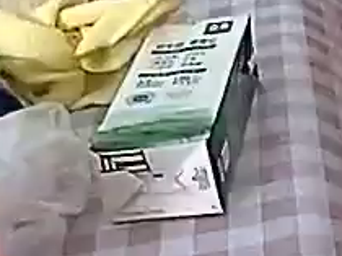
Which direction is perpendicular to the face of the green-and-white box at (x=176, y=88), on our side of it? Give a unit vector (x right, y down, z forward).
[-0.20, -0.87, -0.45]
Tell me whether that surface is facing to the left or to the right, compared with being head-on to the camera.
left
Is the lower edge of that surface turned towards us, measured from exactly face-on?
yes
